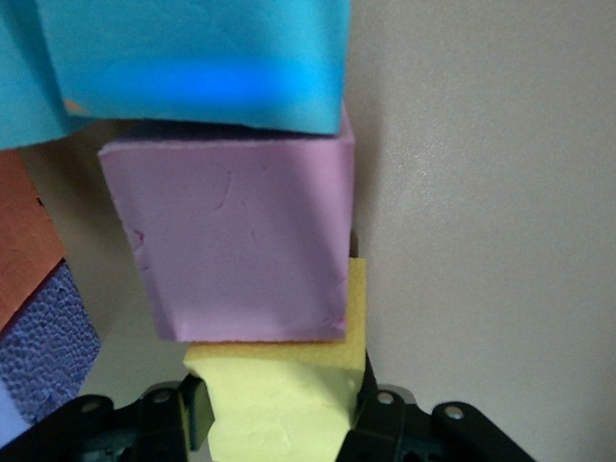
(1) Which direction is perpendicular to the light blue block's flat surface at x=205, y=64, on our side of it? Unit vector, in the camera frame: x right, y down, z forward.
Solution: x=-0.03, y=0.51, z=-0.86
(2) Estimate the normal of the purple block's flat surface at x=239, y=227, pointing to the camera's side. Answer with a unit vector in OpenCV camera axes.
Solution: x=0.00, y=0.51, z=-0.86
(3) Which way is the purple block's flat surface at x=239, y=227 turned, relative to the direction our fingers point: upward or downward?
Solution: Down
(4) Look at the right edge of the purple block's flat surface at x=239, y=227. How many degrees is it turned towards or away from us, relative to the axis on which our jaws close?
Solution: 0°
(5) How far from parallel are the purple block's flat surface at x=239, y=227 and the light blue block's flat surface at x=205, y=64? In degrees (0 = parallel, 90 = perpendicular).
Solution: 2°
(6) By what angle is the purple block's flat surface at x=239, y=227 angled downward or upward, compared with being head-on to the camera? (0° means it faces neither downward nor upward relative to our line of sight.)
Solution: Down by 31°
